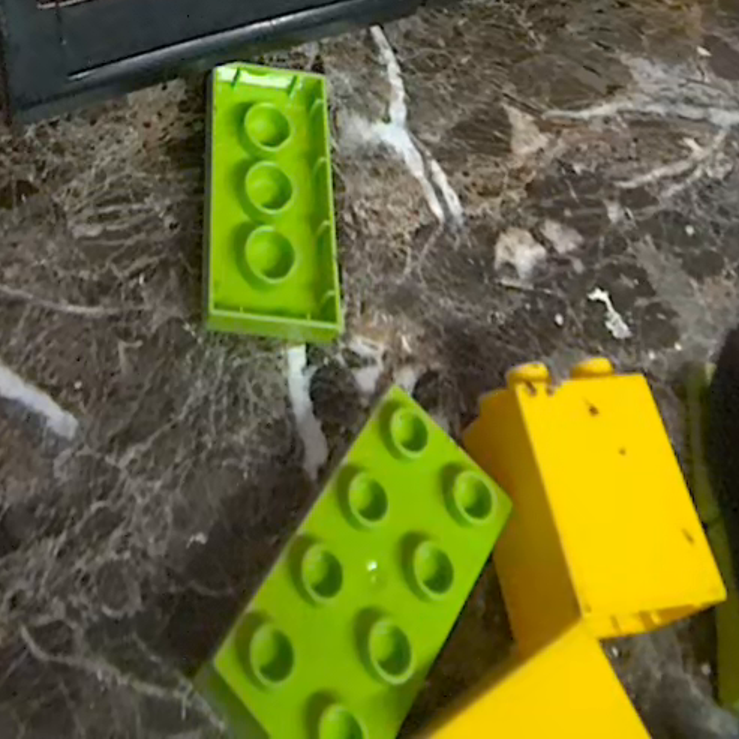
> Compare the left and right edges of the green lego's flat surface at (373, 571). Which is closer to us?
Left
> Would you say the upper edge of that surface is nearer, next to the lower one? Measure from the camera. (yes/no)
No
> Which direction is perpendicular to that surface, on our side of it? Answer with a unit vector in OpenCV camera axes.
x=0.31, y=-0.32, z=-0.89
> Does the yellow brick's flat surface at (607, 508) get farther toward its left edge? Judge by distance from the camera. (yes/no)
No
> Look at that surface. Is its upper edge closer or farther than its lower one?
Farther
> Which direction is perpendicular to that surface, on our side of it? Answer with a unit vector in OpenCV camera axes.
x=0.31, y=-0.33, z=-0.89
